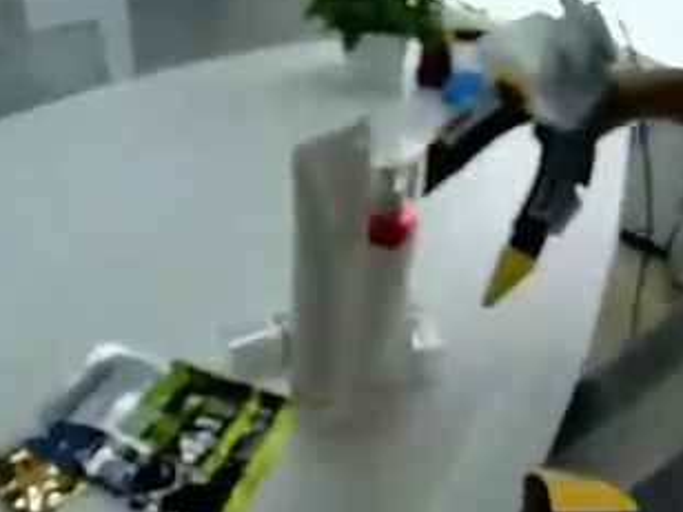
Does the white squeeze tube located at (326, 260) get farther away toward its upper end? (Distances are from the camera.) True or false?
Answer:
false
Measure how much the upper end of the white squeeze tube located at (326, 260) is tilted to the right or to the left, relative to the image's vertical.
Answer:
to the right by 5 degrees
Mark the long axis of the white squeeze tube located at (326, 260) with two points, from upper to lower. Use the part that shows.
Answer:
(335, 116) and (311, 404)
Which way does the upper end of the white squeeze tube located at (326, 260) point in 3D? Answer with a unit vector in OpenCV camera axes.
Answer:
x=0.09, y=-0.86, z=-0.50
